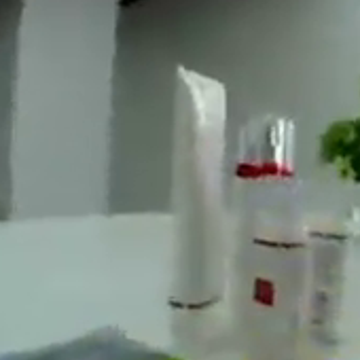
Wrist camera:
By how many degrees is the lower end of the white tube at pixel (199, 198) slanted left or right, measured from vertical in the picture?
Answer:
1° left
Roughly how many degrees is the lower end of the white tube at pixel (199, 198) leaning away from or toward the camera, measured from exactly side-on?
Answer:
2° away
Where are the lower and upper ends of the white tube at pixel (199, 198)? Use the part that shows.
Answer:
(196, 327) and (200, 69)
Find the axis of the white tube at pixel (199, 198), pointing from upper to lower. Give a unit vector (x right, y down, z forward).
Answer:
[-0.01, 1.00, 0.00]
